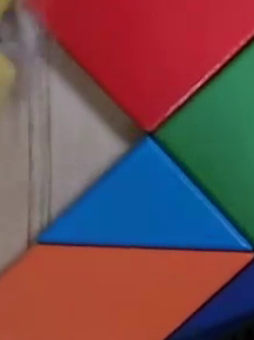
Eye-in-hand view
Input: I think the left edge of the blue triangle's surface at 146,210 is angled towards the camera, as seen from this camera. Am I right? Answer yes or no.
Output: no
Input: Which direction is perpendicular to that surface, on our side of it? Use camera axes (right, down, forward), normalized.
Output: x=-0.24, y=0.06, z=-0.97
